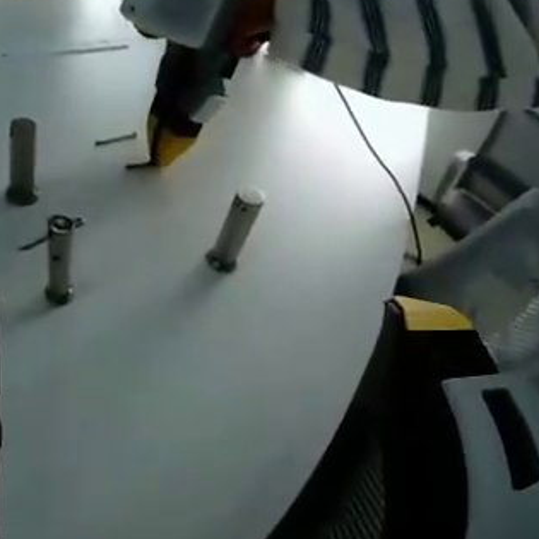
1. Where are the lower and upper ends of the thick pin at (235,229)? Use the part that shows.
(216,269) and (254,188)
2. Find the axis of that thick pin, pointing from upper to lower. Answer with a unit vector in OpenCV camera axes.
[-0.39, 0.63, 0.67]
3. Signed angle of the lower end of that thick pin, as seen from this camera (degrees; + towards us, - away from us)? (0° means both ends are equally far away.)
-40
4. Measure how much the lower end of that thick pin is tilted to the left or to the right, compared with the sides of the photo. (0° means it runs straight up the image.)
25 degrees left
